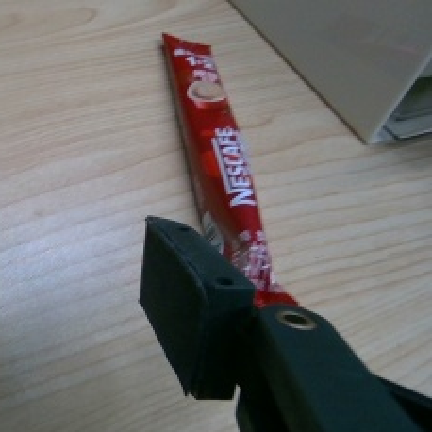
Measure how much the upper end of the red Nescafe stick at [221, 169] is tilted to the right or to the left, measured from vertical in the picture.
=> Left by 17°.
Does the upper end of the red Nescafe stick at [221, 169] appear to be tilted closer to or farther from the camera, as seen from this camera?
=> Farther.
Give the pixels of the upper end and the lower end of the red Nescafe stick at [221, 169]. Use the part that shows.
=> [178, 28] and [263, 310]
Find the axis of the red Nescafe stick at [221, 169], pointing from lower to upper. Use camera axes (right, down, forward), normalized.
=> (-0.20, -0.81, 0.56)
